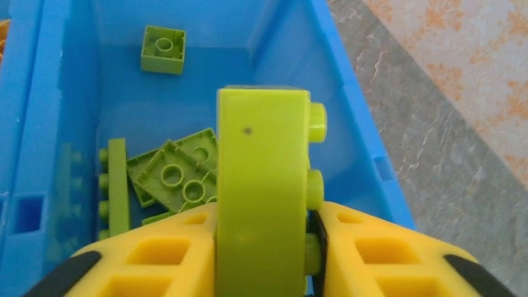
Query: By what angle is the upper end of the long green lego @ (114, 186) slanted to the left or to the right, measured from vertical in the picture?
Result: 3 deg to the left.
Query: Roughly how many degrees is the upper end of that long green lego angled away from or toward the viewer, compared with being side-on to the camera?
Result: 20 deg away from the viewer.
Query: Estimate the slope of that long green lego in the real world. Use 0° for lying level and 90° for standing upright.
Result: 2 deg.
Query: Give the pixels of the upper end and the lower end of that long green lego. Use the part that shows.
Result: (112, 138) and (117, 236)
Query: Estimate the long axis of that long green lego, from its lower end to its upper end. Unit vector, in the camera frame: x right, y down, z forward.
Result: x=-0.27, y=-0.90, z=0.35
